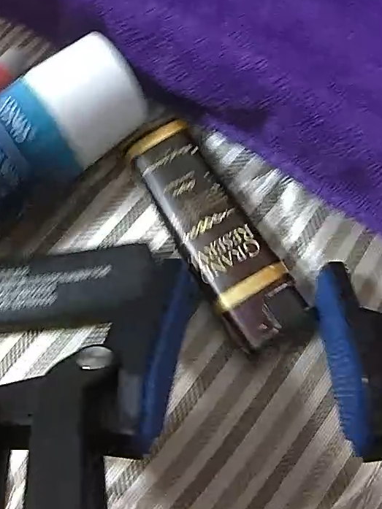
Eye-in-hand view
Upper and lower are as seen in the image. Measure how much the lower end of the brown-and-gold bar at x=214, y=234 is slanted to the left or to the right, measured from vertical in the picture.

33 degrees right.

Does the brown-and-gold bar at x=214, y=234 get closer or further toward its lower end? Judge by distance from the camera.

Closer.

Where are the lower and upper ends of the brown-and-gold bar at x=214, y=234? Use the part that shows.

x=282, y=337 and x=149, y=130

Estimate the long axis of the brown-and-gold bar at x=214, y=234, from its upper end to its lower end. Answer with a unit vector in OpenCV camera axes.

[0.49, 0.81, -0.32]

